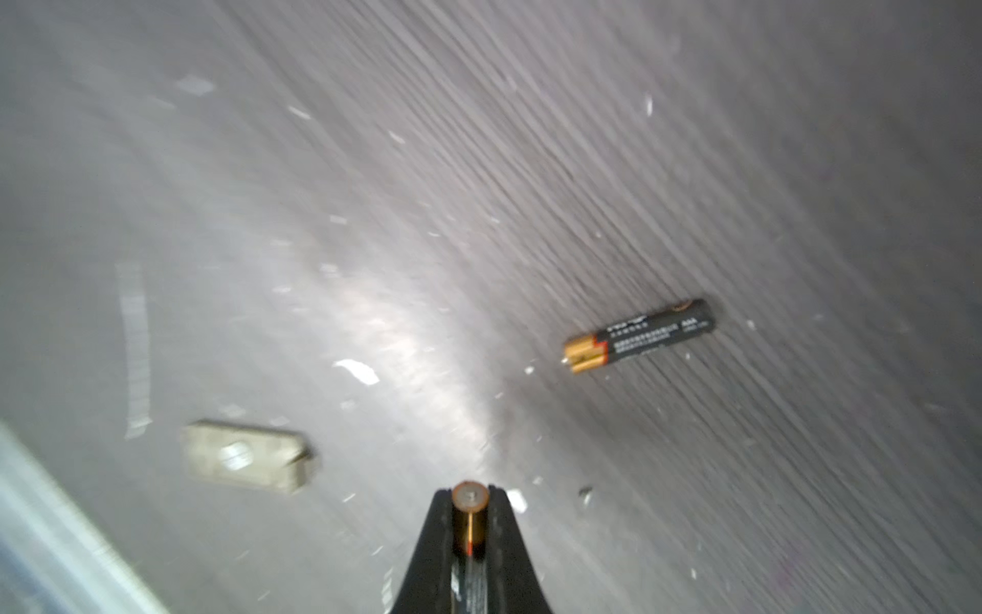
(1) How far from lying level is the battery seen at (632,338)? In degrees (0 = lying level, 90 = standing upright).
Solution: 1 degree
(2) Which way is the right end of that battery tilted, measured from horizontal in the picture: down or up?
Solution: up
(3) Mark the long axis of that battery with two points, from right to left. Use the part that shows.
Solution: (712,313) and (563,359)
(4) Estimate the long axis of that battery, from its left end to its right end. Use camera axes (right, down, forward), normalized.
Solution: [0.93, -0.32, -0.20]
